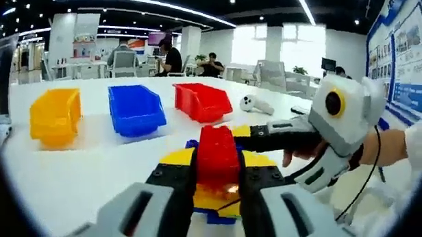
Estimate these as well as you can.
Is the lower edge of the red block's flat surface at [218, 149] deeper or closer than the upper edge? Closer.
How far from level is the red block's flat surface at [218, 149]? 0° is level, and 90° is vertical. 11 deg.
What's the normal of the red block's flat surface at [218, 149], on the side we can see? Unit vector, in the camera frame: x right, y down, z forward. x=-0.08, y=-0.91, z=-0.41
